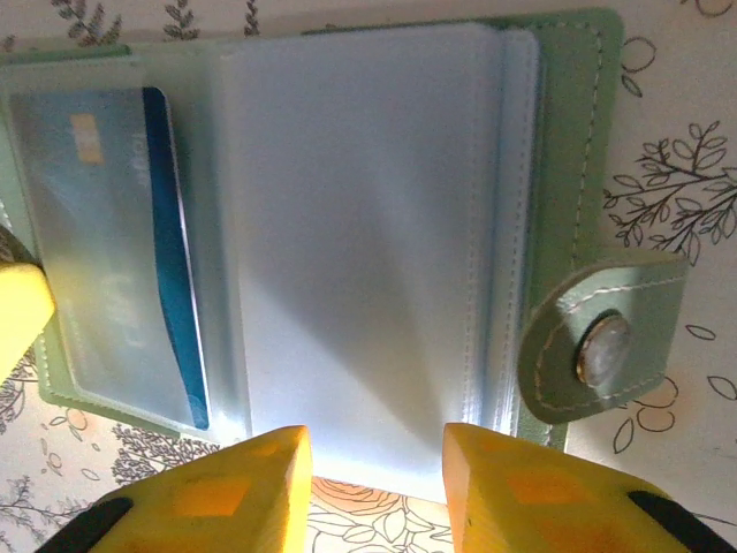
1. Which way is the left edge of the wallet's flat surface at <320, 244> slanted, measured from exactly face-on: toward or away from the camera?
Away.
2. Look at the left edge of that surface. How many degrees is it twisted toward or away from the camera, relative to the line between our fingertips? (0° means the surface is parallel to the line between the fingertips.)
18° away.
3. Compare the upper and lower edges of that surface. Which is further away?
Lower.
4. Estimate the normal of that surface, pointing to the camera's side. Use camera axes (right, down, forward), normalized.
x=-0.31, y=0.26, z=-0.91
